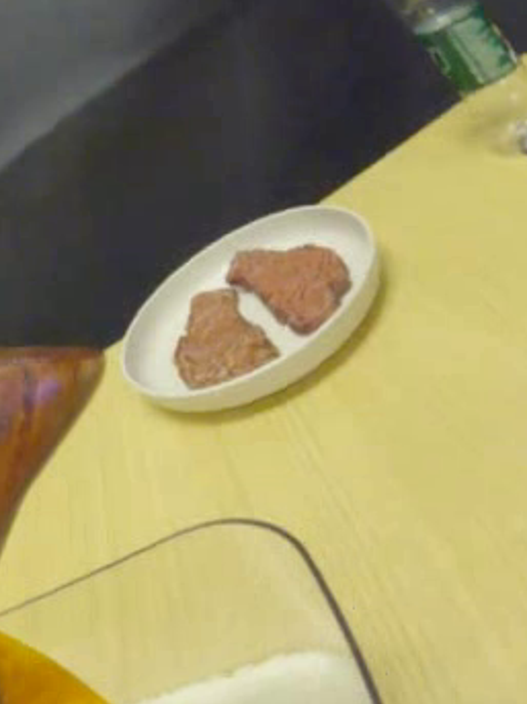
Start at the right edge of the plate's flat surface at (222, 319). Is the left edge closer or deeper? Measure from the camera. deeper
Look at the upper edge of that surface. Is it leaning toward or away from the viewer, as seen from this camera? away from the viewer
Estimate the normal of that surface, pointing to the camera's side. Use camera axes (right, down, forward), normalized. [-0.45, -0.69, -0.57]
